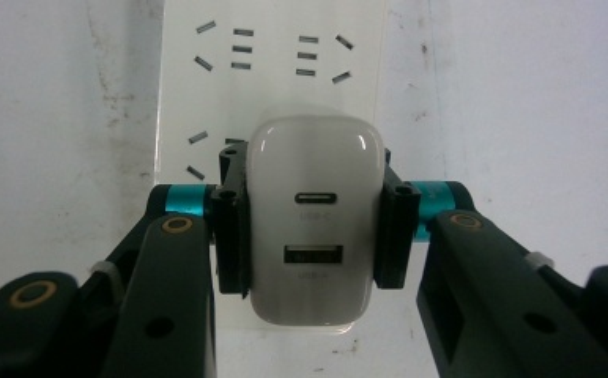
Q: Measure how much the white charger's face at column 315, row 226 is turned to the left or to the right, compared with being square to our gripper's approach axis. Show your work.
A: Normal (right, down, forward): [0.07, 0.20, -0.98]
Fingers: [-0.09, -0.31, 0.95]
Result: Left by 1 degree.
